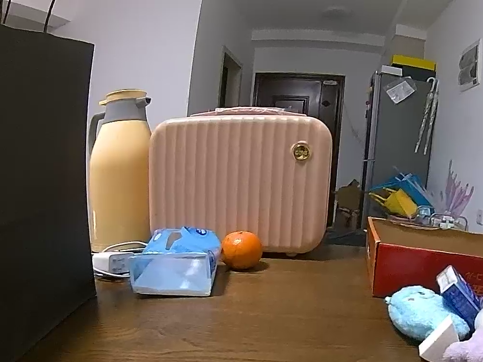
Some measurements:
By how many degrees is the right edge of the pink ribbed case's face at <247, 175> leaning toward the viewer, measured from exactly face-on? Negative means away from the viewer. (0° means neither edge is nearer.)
9
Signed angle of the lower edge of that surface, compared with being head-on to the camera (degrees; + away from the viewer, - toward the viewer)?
2
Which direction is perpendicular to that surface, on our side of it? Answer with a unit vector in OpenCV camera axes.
[-0.17, 0.05, -0.98]
